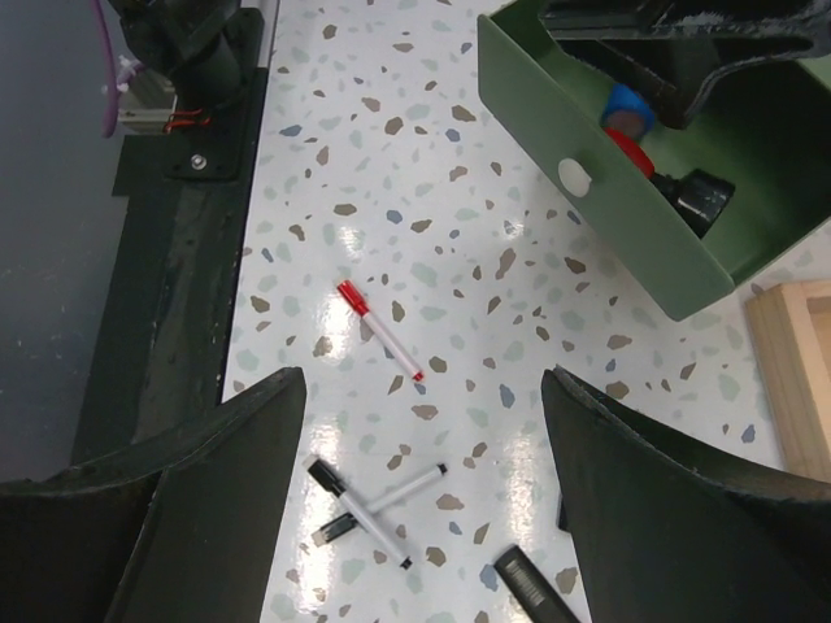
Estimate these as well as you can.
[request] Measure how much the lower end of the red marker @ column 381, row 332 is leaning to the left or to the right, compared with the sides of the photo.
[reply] To the right by 40 degrees
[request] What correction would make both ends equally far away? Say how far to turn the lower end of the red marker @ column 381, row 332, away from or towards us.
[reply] Turn it away from us by 12 degrees
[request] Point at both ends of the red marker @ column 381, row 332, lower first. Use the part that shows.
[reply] column 422, row 380 and column 341, row 283
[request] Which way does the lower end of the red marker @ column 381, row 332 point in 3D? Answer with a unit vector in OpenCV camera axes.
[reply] x=0.64, y=0.75, z=-0.19
